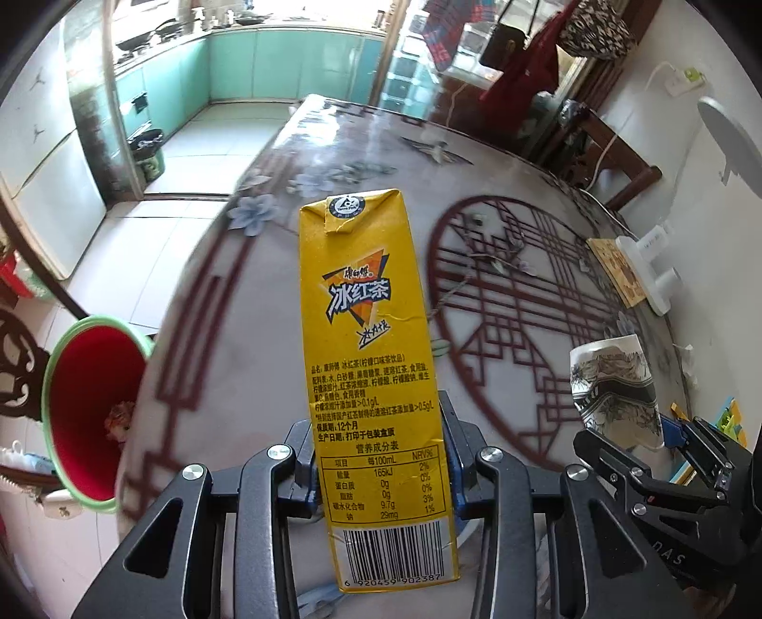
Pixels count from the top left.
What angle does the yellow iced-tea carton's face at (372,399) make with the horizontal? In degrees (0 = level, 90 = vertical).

21°.

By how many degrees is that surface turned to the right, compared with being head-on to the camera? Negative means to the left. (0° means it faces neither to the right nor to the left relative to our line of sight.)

-4

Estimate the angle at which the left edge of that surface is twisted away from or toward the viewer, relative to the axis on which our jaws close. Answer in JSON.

{"direction": "away", "degrees": 3}

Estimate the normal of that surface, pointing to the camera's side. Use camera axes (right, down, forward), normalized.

[-0.05, -0.29, -0.96]

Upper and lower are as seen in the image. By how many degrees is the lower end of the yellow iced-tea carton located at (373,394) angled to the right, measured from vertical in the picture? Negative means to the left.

7

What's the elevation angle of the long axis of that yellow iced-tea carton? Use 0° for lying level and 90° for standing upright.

11°.

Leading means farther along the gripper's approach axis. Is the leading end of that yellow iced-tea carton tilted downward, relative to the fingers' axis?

No.

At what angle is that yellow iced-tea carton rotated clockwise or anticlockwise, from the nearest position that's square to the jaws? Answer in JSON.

{"direction": "anticlockwise", "degrees": 8}

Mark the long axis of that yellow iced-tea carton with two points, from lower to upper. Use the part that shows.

(401,591) and (351,192)

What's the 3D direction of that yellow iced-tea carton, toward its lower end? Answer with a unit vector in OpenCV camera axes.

[0.12, 0.95, -0.29]

